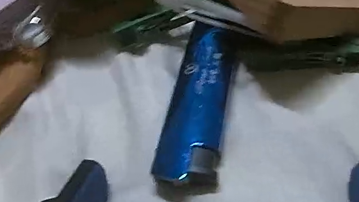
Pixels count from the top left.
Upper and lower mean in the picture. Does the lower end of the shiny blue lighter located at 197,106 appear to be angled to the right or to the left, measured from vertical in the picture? left
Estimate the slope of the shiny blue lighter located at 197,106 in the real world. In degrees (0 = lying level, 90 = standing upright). 2°
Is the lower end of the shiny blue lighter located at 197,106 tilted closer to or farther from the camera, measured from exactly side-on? closer
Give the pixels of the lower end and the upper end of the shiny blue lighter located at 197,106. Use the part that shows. 180,186 and 215,26
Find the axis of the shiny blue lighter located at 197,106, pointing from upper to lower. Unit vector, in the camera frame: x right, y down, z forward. x=-0.21, y=0.81, z=-0.55
